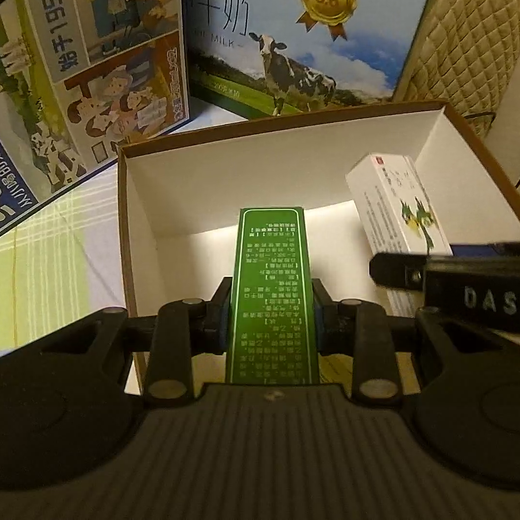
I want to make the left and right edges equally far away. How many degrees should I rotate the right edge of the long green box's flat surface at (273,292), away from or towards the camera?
turn it 2° away from the camera

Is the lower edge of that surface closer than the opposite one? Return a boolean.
true

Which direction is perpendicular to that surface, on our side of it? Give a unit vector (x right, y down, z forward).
[-0.06, -0.64, -0.76]

